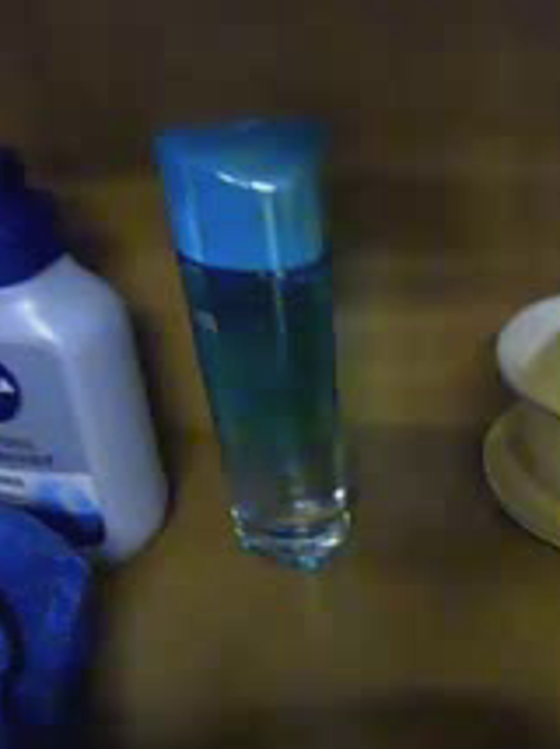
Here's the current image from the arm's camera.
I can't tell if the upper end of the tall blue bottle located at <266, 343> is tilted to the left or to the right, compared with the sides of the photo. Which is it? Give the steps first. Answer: Ends: upper <234, 119>; lower <305, 570>
Result: Left
